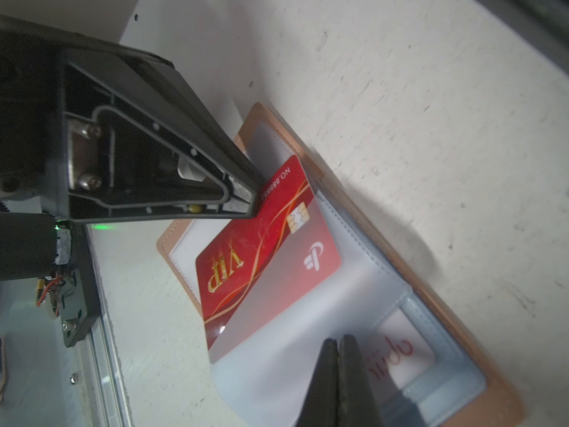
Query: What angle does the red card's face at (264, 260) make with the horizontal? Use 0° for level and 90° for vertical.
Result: 11 deg
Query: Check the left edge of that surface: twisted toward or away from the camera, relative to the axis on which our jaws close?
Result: away from the camera
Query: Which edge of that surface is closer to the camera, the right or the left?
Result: the right edge
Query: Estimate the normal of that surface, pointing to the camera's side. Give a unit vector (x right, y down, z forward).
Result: x=-0.66, y=-0.20, z=-0.72
